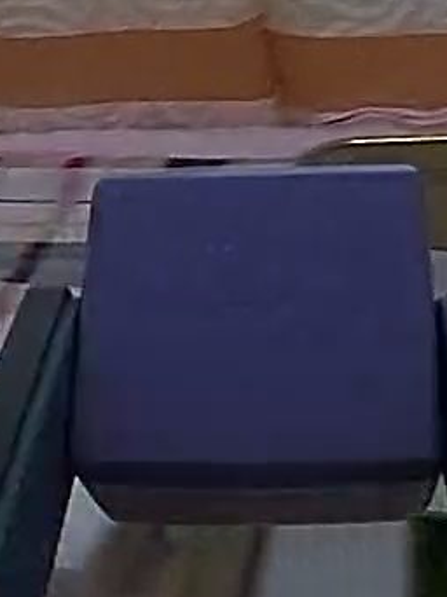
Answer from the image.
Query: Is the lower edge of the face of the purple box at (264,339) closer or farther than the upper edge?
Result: closer
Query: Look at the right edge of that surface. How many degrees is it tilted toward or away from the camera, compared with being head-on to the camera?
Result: 2° toward the camera
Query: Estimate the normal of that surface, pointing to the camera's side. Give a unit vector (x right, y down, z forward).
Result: (-0.06, -0.37, -0.93)
